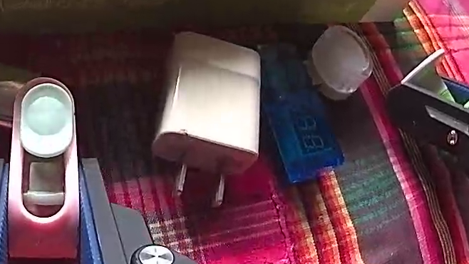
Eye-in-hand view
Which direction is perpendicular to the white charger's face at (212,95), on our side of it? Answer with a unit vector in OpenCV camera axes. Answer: (0.40, -0.43, -0.81)
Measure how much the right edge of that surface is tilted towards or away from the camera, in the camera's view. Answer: 24 degrees away from the camera.
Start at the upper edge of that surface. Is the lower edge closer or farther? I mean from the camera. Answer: Closer.
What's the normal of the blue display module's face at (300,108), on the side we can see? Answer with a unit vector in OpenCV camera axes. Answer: (0.47, -0.46, -0.76)
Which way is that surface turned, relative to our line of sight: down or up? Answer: Up.
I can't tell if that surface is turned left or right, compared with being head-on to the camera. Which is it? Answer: Right.
